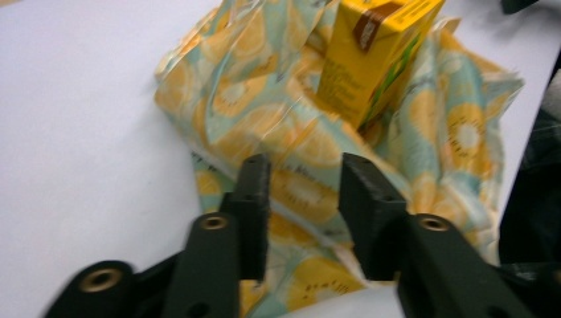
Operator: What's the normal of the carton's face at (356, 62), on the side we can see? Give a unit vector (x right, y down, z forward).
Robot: [-0.65, 0.56, -0.51]
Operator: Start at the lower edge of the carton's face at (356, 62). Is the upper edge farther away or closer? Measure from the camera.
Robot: Closer
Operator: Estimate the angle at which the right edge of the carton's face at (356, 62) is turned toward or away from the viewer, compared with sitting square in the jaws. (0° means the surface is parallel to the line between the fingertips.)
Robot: 41 deg toward
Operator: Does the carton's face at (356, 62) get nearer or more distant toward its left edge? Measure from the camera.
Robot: More distant
